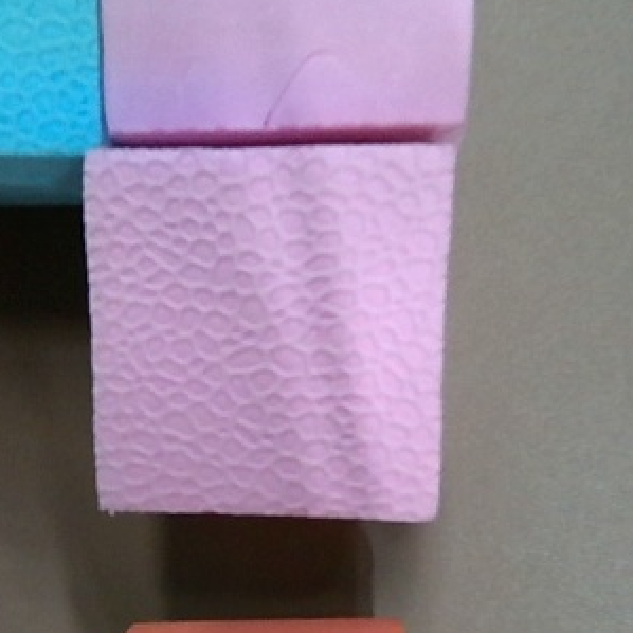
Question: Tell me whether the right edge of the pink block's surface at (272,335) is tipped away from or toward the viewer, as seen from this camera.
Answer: Toward

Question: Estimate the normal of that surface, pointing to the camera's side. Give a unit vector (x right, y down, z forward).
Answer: [-0.10, -0.02, -0.99]

